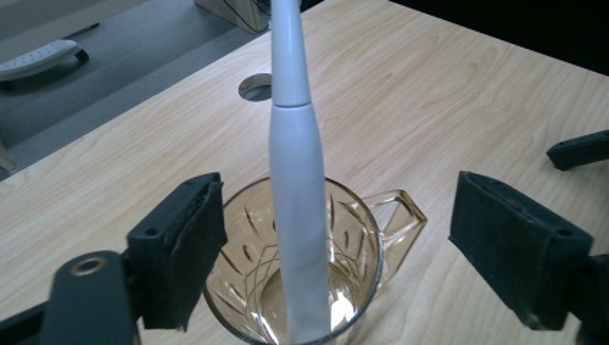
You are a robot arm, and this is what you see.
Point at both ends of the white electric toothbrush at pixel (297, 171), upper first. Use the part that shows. (282, 0) and (311, 341)
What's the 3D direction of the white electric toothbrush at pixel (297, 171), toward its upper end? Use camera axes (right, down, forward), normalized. [-0.07, -0.92, -0.38]
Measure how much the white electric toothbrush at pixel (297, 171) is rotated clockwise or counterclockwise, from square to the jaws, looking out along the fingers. counterclockwise by 4°
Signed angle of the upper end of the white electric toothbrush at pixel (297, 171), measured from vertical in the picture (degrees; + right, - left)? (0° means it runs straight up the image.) -5
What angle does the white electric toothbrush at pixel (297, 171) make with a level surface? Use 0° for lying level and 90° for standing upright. 59°
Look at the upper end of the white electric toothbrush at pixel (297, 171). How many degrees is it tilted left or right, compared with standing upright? right by 6°
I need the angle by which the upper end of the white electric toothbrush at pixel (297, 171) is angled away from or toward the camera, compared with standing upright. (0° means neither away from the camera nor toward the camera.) away from the camera by 31°
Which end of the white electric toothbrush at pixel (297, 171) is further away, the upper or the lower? the lower end
